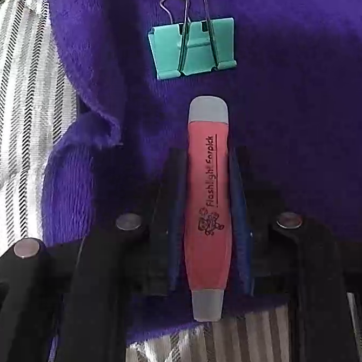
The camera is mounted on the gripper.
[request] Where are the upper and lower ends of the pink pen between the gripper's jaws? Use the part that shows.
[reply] (x=206, y=96) and (x=207, y=321)
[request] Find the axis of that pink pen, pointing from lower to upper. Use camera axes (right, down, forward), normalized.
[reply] [0.02, -0.98, 0.18]
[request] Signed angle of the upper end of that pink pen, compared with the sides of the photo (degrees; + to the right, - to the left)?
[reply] 0
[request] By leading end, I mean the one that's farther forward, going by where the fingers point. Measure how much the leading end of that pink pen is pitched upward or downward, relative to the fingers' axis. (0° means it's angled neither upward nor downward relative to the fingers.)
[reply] Upward by 45 degrees.
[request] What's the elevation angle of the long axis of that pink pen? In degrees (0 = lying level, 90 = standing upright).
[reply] 2 degrees.
